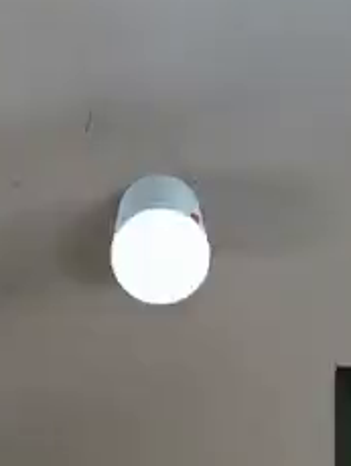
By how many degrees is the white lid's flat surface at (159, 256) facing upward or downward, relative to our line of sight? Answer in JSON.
{"direction": "down", "degrees": 16}

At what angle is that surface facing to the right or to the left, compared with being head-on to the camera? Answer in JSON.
{"direction": "left", "degrees": 4}

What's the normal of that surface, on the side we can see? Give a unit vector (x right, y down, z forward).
[-0.05, 0.24, -0.97]

